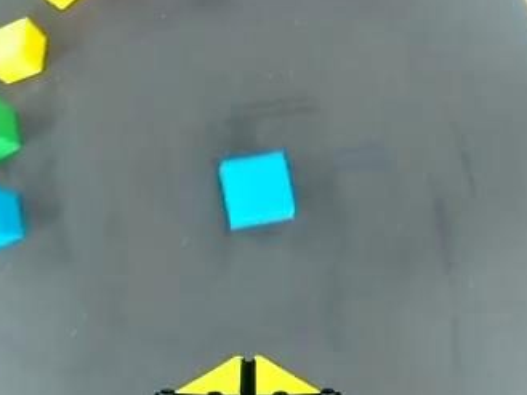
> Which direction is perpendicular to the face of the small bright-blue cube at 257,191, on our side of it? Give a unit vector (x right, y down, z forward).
[0.07, -0.09, -0.99]
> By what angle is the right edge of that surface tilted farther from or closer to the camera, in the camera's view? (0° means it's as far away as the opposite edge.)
Farther by 3°.
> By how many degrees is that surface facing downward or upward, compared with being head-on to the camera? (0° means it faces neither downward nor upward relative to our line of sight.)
Up by 6°.
